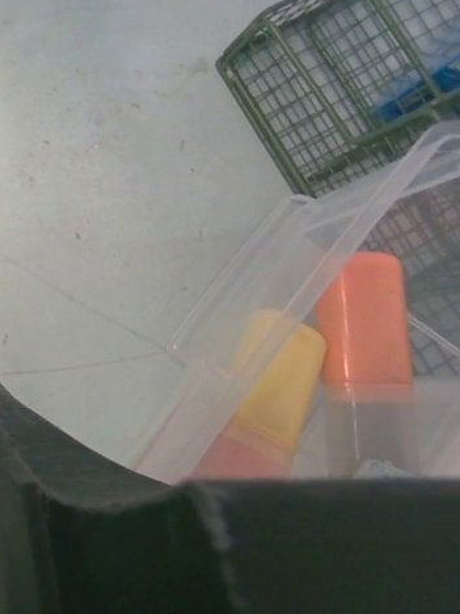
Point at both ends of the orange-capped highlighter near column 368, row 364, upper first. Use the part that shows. column 362, row 252 and column 375, row 481
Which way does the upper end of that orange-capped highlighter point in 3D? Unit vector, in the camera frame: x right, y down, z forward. x=-0.02, y=-0.99, z=0.14
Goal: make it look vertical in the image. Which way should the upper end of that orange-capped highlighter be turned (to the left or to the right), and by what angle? turn it to the right by 3°
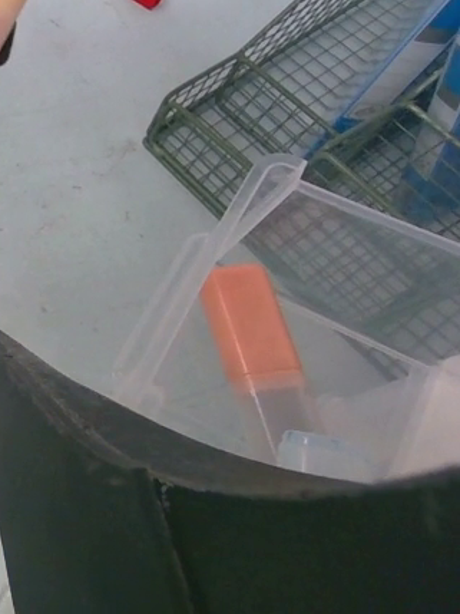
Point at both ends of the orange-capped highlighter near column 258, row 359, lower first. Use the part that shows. column 292, row 460 and column 227, row 265
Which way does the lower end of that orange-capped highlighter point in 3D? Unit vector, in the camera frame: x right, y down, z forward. x=0.25, y=0.92, z=-0.29
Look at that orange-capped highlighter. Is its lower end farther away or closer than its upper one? closer
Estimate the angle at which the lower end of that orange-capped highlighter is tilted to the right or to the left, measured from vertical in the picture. to the right by 18°
